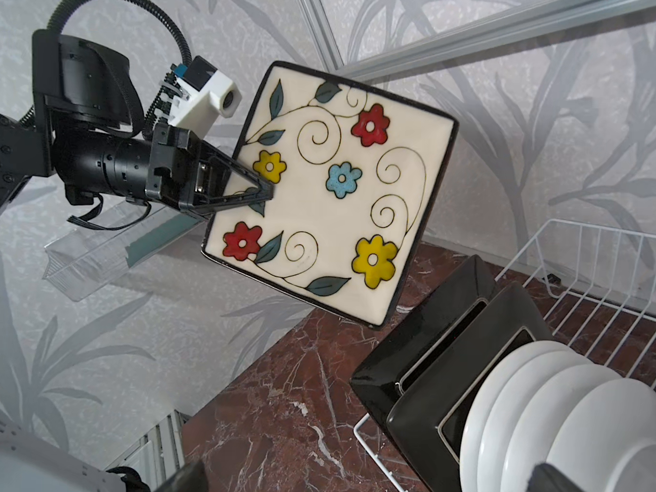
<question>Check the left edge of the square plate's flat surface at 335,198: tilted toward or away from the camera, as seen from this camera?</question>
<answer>Away</answer>
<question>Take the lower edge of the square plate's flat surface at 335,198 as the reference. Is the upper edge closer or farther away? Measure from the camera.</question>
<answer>Farther away</answer>
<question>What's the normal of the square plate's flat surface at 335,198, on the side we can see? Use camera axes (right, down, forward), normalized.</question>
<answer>(-0.26, -0.20, -0.94)</answer>
